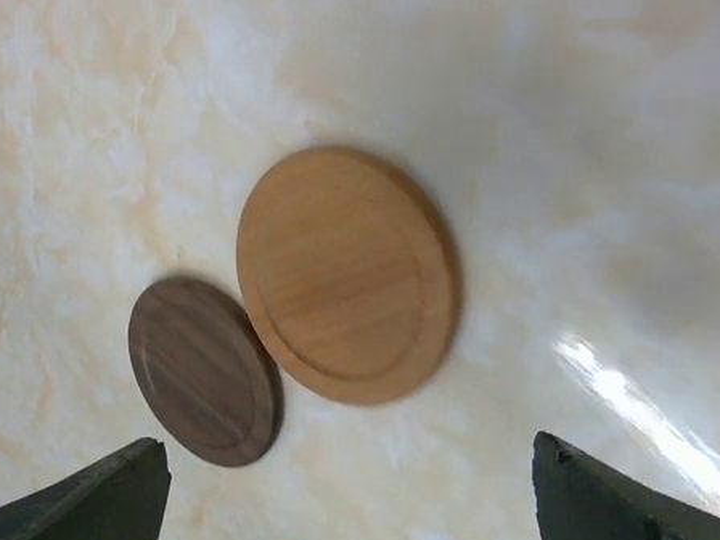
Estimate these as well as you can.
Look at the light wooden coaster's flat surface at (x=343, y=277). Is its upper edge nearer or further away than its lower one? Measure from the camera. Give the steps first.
Normal (right, down, forward): (-0.53, 0.24, -0.81)
Result: Nearer
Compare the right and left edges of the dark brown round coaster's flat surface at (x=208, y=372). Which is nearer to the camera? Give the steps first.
Normal (right, down, forward): (-0.52, 0.24, -0.82)
Result: Right
